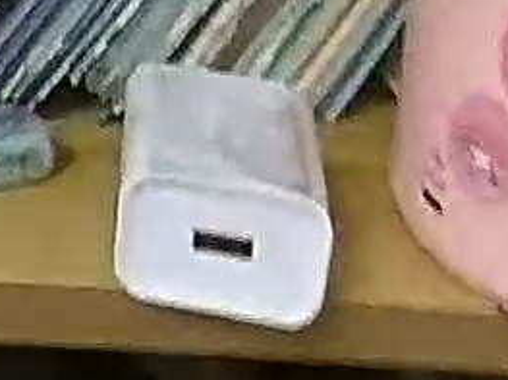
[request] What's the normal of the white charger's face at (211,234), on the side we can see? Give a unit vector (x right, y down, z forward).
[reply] [0.02, 0.13, -0.99]
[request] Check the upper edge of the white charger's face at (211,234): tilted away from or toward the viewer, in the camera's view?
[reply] Toward.
